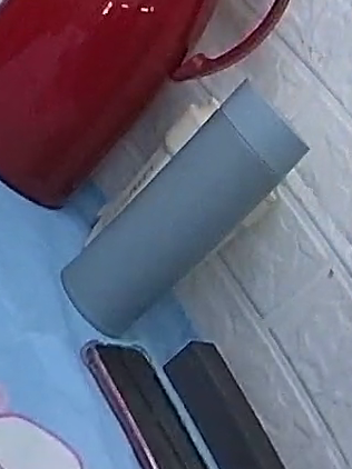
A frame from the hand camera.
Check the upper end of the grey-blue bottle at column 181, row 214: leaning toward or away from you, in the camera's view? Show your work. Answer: Ends: upper column 276, row 111; lower column 81, row 314
Axis, lower to upper (right, down, forward): [0.71, -0.66, -0.24]
Result: Toward me.
